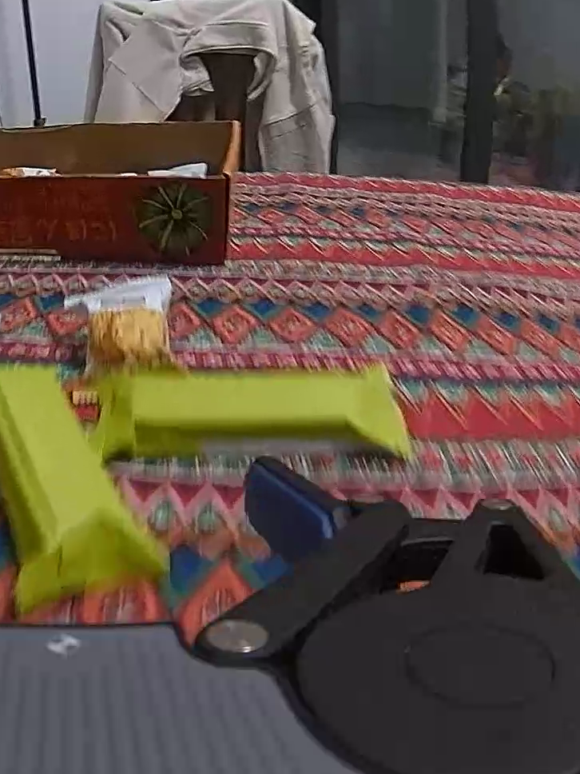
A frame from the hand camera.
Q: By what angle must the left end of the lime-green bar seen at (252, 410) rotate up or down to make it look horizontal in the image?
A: Turn it up by 3°.
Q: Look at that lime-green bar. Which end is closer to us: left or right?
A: Left.
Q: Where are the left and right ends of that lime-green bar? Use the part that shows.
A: (91, 418) and (410, 398)
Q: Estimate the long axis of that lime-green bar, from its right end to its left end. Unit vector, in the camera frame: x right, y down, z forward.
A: x=-0.97, y=0.05, z=-0.24
